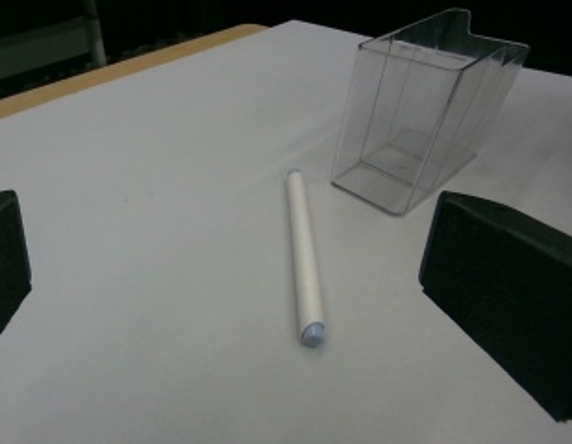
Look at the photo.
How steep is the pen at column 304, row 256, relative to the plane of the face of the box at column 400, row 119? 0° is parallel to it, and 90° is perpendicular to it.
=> 51°
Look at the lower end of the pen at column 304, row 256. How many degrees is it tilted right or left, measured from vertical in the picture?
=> right by 6°
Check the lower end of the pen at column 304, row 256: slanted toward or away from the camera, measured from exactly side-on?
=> toward the camera
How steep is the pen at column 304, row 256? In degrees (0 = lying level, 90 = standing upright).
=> 0°
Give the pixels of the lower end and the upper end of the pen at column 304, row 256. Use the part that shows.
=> column 313, row 347 and column 294, row 170
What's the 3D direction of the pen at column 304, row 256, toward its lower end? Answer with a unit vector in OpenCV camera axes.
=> [0.04, 0.64, -0.76]
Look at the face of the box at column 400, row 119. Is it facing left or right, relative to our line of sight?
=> left
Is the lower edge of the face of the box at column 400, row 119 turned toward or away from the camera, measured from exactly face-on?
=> away from the camera
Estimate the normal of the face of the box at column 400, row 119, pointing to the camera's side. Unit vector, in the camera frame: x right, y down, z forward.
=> [-0.59, 0.51, -0.63]
